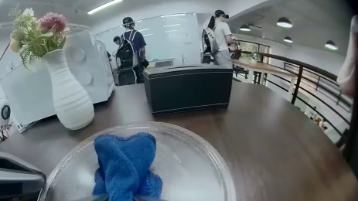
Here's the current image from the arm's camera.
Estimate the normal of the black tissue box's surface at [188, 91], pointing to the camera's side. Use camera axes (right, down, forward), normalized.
[0.34, 0.30, -0.89]
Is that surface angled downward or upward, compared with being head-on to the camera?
Down.
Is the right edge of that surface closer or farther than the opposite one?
Farther.
